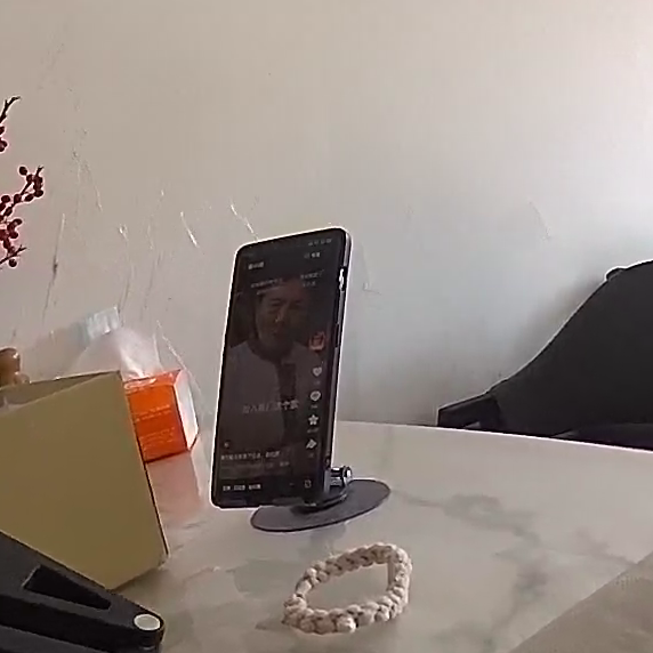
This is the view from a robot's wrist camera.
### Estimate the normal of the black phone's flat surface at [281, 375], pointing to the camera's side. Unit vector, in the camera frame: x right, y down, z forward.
[-0.48, -0.30, -0.83]

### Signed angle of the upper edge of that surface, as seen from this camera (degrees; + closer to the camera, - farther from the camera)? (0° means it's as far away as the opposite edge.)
-16

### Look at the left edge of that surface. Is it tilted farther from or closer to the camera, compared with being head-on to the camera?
Farther from the camera

